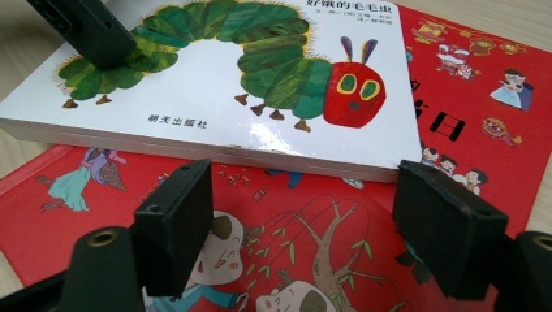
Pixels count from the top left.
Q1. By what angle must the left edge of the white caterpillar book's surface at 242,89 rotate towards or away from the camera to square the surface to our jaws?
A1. 0°

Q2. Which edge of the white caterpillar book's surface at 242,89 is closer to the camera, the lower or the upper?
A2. the lower edge

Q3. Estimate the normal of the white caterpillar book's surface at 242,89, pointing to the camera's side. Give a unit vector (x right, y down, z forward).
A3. (0.00, -0.57, -0.82)

